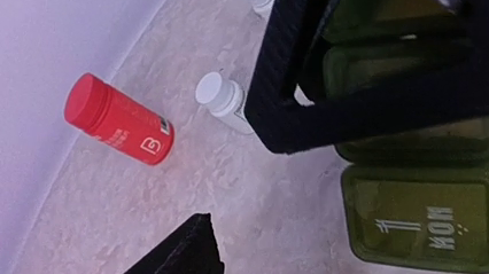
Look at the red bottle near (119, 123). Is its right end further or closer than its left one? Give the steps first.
Ends: right (169, 150); left (69, 93)
Axis, left to right (right, down, forward): [0.65, 0.37, 0.66]
Result: Further.
